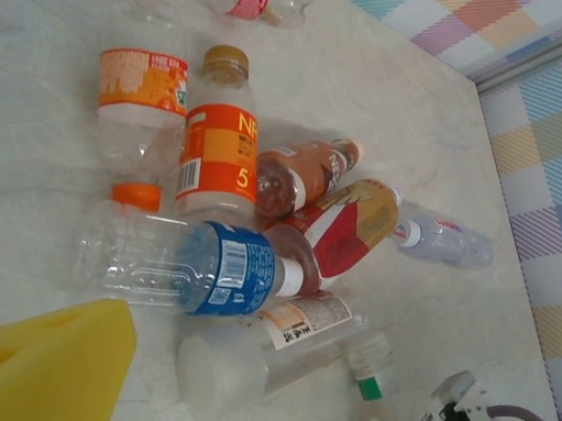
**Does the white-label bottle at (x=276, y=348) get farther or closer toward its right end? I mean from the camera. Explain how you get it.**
Ends: right (x=362, y=307); left (x=180, y=394)
Axis, left to right (right, down, forward): [0.75, -0.12, 0.64]
Result: farther

